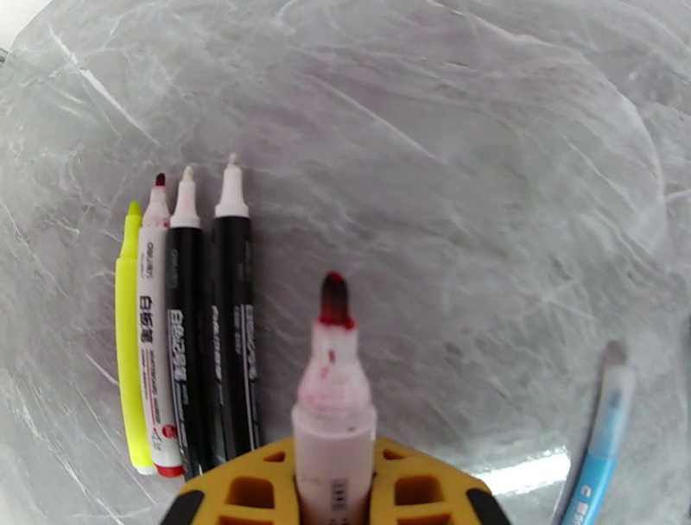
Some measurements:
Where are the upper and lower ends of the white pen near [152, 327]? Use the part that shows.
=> [157, 173] and [171, 477]
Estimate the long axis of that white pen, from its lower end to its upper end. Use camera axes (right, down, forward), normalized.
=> (-0.04, -0.99, 0.11)
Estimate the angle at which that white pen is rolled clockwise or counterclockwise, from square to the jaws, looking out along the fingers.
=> Counterclockwise by 3 degrees
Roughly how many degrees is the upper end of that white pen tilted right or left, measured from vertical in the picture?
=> Left by 3 degrees
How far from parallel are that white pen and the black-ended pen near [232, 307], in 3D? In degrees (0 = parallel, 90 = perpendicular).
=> 0 degrees
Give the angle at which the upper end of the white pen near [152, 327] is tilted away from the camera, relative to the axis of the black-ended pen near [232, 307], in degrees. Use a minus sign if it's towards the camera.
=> 0
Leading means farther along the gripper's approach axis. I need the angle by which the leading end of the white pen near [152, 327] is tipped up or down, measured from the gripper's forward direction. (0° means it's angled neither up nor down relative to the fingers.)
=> Up by 58 degrees
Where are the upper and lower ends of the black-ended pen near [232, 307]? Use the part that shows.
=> [236, 155] and [243, 458]
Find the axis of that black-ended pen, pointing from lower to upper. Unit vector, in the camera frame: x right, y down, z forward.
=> (-0.03, -0.99, 0.11)
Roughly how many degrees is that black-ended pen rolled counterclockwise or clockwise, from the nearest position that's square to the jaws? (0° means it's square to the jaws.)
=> Counterclockwise by 2 degrees
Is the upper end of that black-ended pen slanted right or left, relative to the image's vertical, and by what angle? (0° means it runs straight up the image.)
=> Left by 1 degree
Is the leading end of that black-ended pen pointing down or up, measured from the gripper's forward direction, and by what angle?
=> Up by 57 degrees
